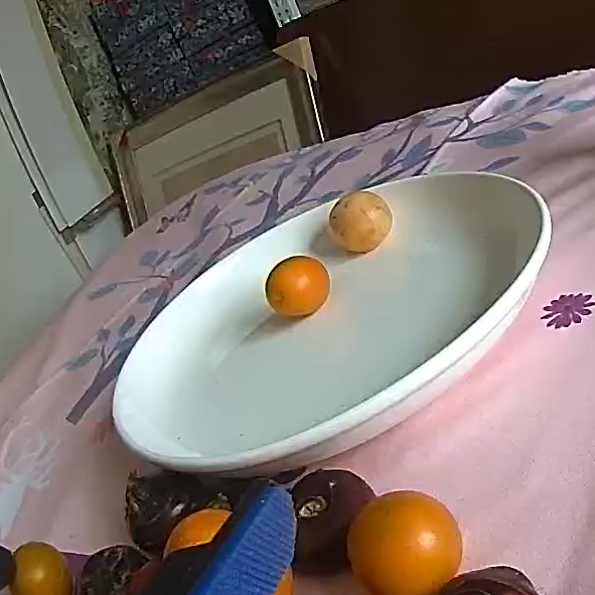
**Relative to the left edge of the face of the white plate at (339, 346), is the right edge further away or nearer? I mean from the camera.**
Nearer.

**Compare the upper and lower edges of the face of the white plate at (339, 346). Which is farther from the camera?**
Upper.

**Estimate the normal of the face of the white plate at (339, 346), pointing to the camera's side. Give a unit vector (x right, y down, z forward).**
[-0.44, -0.81, -0.40]

